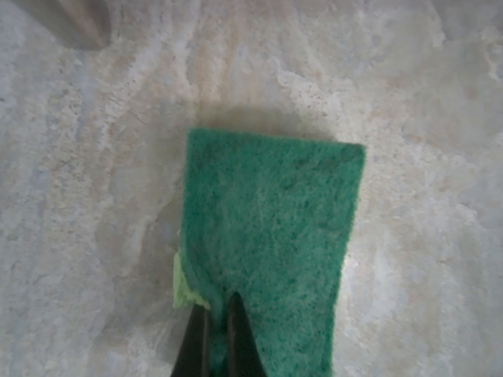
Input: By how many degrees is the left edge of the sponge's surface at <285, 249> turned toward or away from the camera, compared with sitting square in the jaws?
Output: 7 deg toward
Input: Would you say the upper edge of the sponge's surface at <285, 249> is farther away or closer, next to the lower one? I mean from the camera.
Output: closer
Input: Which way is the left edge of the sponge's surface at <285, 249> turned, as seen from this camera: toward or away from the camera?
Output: toward
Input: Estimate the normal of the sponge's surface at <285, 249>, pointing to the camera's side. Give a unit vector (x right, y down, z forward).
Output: x=0.28, y=0.20, z=-0.94
